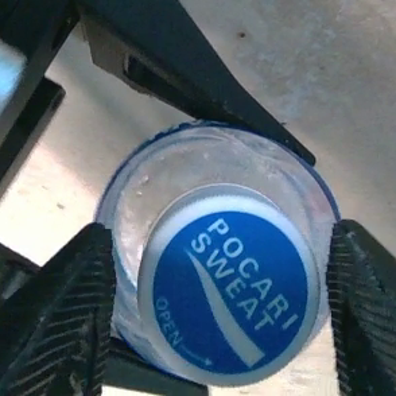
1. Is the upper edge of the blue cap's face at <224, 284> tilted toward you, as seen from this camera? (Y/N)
Y
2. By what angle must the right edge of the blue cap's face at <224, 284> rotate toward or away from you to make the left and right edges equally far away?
Turn it toward me by 9°.
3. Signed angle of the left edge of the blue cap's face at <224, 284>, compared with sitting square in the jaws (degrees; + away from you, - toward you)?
-8
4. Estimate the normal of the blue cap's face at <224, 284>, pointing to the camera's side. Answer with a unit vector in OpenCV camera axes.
[0.10, 0.12, -0.99]
